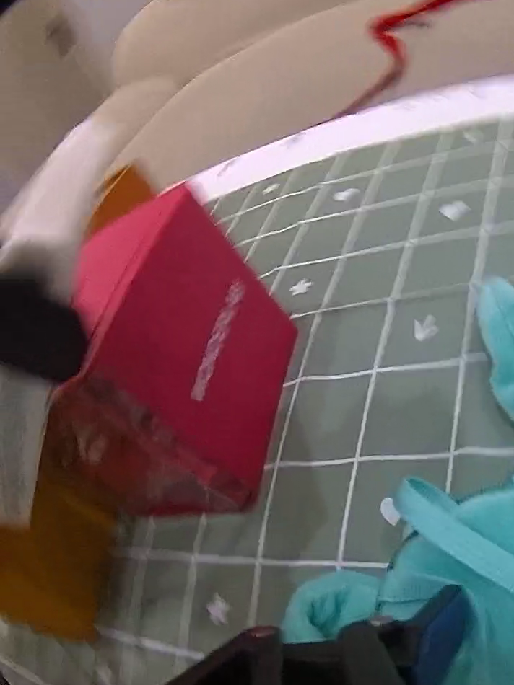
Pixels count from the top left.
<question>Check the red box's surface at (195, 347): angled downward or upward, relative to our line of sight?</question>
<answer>Upward</answer>
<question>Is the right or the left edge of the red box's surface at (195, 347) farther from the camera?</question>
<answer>The right edge</answer>
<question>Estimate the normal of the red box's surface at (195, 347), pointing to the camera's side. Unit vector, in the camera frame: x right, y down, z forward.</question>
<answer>[0.78, -0.17, -0.60]</answer>
